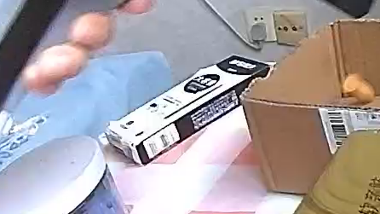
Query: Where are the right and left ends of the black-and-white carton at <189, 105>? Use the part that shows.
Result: <269, 57> and <113, 157>
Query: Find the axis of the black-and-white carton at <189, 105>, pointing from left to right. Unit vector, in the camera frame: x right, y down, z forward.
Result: [0.79, -0.47, 0.40]
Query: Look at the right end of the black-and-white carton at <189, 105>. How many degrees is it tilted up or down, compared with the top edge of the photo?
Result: Up by 33 degrees
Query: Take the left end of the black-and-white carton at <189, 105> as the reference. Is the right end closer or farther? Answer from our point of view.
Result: Farther
